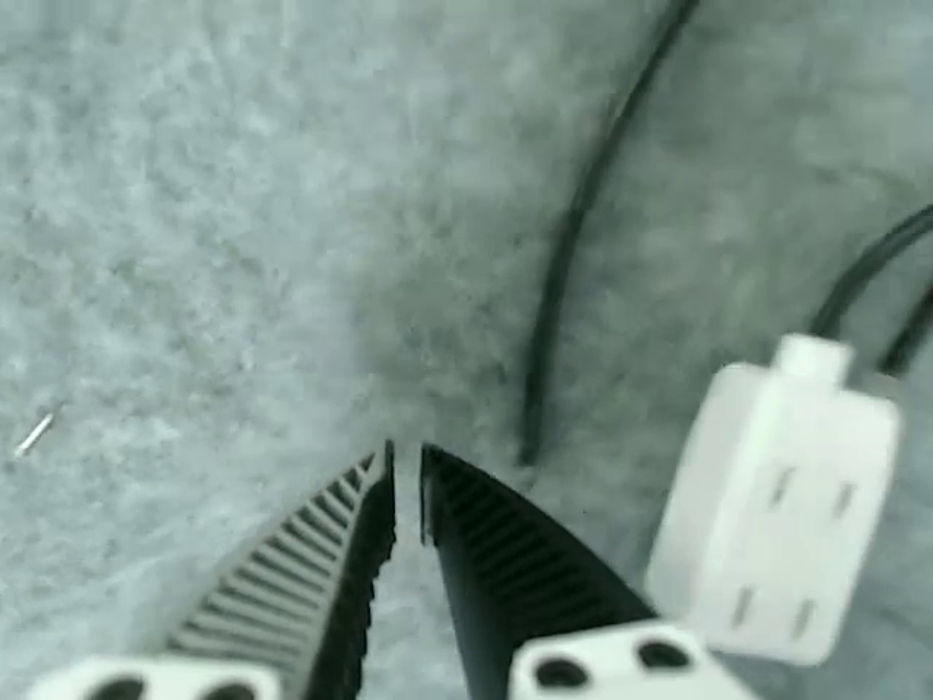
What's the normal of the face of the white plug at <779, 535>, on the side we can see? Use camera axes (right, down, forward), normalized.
(0.02, 0.07, -1.00)
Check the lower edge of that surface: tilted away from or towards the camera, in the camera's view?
away from the camera
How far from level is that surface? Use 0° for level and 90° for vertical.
10 deg
